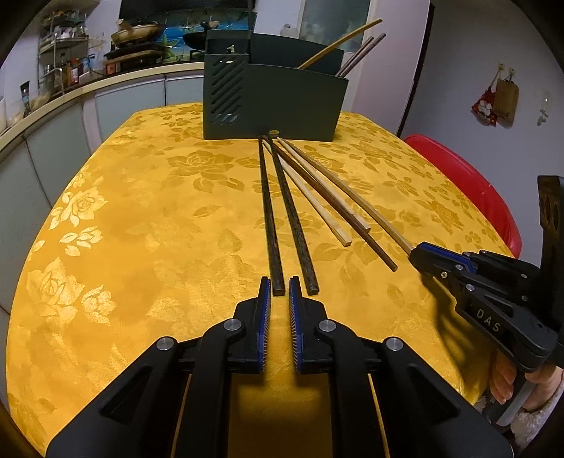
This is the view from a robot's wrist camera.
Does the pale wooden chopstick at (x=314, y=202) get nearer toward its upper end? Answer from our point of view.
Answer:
No.
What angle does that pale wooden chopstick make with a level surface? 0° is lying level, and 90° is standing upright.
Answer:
1 degree.
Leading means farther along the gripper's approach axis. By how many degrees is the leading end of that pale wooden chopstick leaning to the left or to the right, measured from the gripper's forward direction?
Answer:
To the left by 26 degrees.
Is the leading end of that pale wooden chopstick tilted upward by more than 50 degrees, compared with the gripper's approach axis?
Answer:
No.
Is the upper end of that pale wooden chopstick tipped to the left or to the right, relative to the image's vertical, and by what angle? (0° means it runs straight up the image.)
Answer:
To the left by 39 degrees.
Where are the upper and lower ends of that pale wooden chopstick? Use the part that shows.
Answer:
(x=279, y=159) and (x=349, y=246)
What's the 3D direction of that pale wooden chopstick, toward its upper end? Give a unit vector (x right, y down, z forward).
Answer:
x=-0.39, y=-0.68, z=0.62
